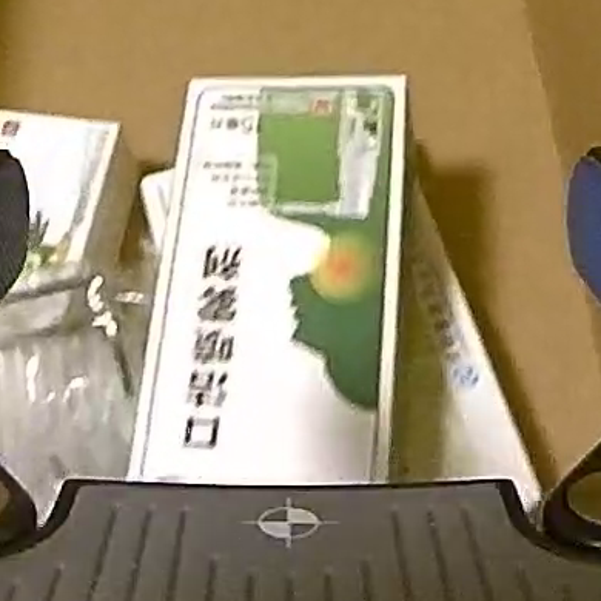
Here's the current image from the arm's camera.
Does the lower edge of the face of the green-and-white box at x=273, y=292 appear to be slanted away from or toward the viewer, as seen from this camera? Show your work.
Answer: Normal (right, down, forward): (-0.13, -0.38, -0.91)
Result: Toward the viewer.
